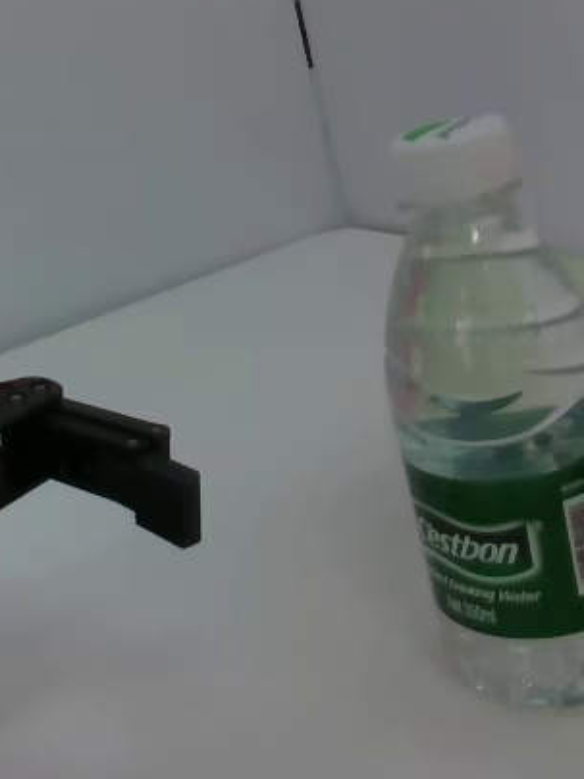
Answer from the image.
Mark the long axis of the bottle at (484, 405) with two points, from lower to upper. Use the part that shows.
(517, 706) and (453, 119)
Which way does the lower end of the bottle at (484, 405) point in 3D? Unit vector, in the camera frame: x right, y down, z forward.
(0.11, 0.97, 0.23)
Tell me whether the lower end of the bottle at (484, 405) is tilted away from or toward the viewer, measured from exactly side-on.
away
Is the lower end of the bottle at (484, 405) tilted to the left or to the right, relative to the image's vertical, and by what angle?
right by 6 degrees
